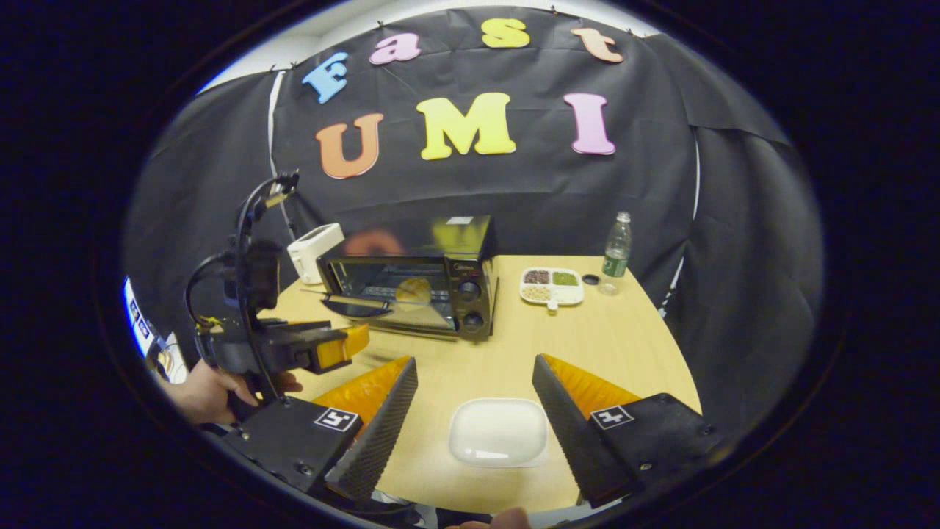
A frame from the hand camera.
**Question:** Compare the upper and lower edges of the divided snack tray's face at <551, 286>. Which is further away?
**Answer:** Upper.

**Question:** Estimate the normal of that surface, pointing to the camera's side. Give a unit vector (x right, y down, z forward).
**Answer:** (-0.11, -0.83, -0.54)

